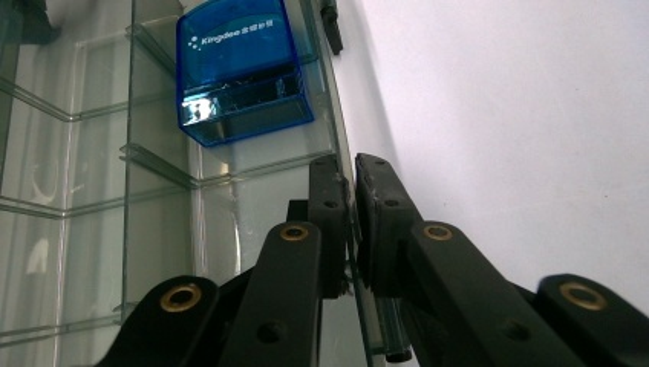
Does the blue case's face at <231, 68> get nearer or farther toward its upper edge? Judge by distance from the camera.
farther
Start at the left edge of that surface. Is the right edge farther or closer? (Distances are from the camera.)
closer
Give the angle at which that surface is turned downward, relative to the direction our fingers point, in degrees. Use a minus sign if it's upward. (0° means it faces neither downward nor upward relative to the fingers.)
-32
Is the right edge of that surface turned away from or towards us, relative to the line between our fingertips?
towards us
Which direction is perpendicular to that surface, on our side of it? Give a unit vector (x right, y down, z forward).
(-0.17, -0.24, -0.96)
